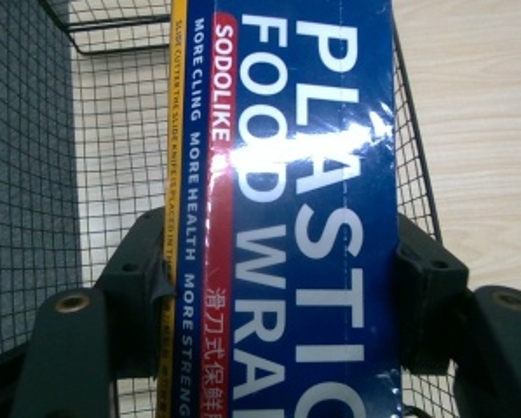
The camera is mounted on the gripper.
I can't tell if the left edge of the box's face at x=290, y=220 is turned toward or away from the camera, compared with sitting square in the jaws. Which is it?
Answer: Toward the camera
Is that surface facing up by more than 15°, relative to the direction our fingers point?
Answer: Yes
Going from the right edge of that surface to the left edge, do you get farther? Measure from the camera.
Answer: No
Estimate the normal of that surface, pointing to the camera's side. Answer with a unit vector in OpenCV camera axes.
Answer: [0.23, -0.14, -0.96]
